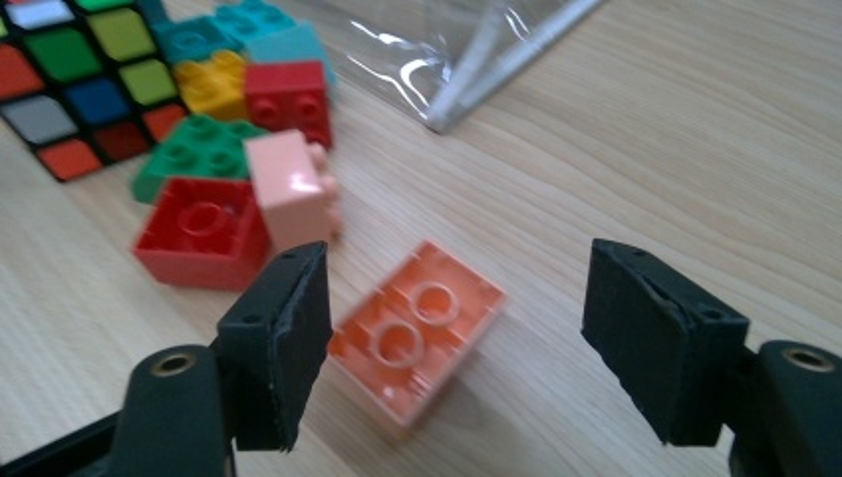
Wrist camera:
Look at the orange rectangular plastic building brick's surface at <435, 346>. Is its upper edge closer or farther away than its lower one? Farther away
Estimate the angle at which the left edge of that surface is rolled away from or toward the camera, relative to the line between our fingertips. 4° toward
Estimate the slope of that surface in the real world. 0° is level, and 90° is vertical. 3°
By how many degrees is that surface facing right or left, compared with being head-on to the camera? 6° right
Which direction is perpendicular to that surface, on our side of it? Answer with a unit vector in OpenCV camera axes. x=0.08, y=-0.55, z=-0.83
